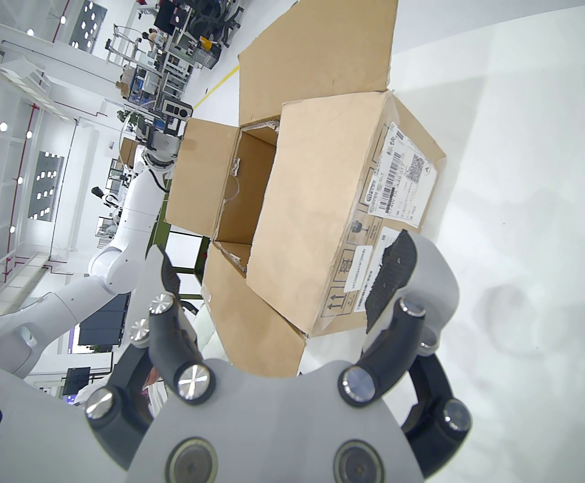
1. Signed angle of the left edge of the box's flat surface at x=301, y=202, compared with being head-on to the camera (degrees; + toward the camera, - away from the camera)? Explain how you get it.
Normal (right, down, forward): x=-0.74, y=-0.05, z=-0.68
Result: -46
